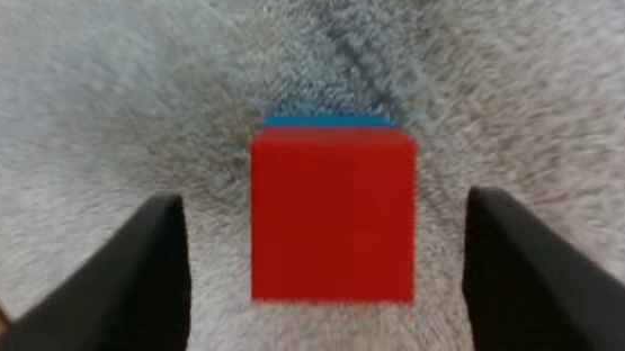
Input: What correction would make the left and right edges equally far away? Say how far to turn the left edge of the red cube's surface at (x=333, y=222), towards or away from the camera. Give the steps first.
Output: Normal (right, down, forward): [-0.03, 0.16, -0.99]
Result: 0°.
